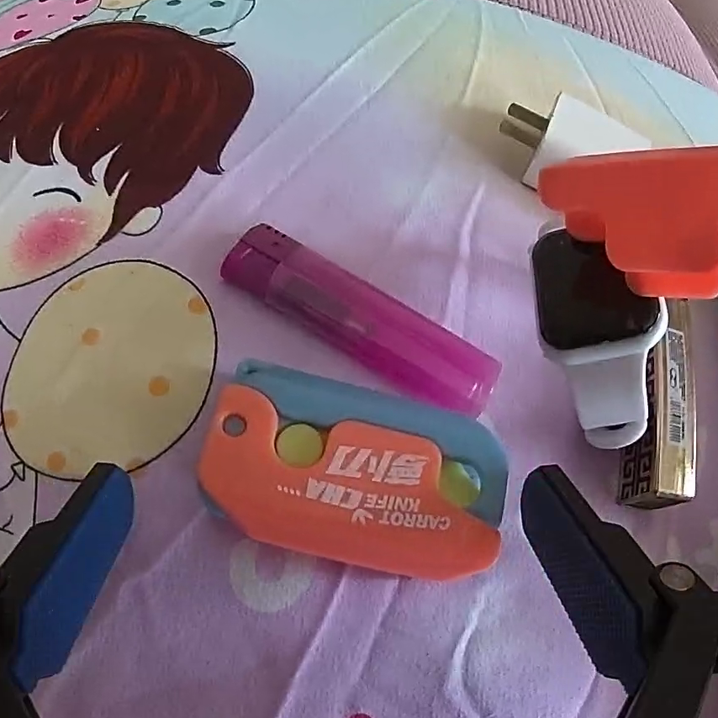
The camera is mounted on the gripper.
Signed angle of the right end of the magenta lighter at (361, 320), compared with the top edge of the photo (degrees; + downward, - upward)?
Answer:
31
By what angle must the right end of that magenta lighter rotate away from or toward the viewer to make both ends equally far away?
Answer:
turn it away from the viewer by 2°
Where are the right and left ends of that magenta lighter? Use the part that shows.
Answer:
(490, 398) and (232, 244)
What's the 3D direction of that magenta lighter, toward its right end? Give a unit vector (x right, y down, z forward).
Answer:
x=0.86, y=0.52, z=0.00
